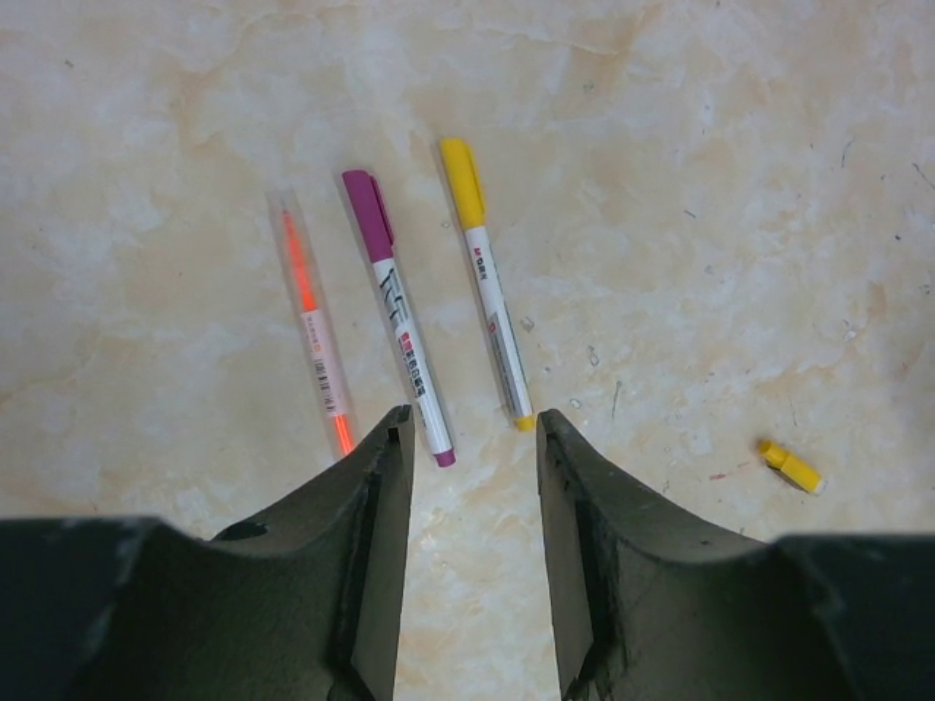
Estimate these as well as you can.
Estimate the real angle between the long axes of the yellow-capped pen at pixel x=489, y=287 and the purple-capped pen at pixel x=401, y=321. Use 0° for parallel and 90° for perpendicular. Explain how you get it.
Ends: upper x=452, y=136; lower x=525, y=431
Axis, lower to upper (right, down, forward): [-0.24, -0.97, -0.09]
Other ends: upper x=355, y=168; lower x=446, y=467
Other axis, lower to upper: [-0.28, -0.95, -0.09]
Result: 2°
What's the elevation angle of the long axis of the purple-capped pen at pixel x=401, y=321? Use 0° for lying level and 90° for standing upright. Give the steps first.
Ends: upper x=355, y=168; lower x=446, y=467
Axis, lower to upper (right, down, forward): [-0.28, -0.95, -0.09]
Up: [0.18, 0.04, -0.98]
Result: 0°
